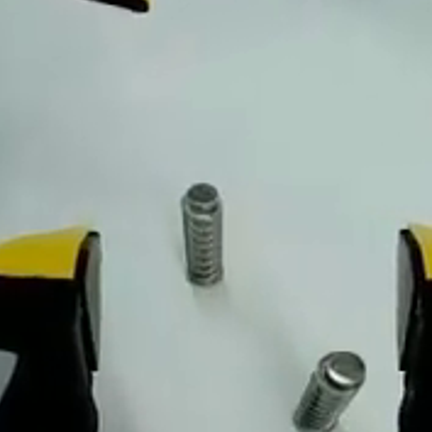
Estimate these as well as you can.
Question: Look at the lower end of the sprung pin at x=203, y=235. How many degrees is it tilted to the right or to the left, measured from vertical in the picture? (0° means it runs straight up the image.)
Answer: Right by 3 degrees

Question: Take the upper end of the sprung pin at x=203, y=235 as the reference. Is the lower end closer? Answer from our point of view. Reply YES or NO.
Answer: NO

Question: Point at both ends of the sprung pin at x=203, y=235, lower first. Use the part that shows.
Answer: x=205, y=286 and x=200, y=184

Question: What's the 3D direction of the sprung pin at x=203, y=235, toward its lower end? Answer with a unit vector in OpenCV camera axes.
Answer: [0.01, 0.64, 0.77]

